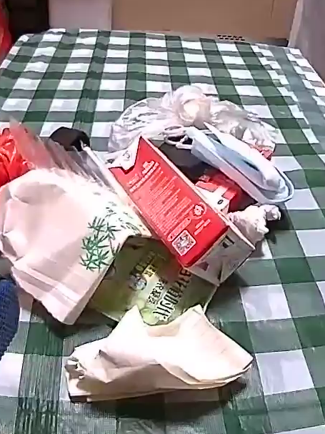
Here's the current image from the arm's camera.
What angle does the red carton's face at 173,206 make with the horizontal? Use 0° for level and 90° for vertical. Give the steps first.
Normal (right, down, forward): [-0.54, -0.39, -0.75]
Up: [0.06, -0.75, -0.66]
Result: 41°
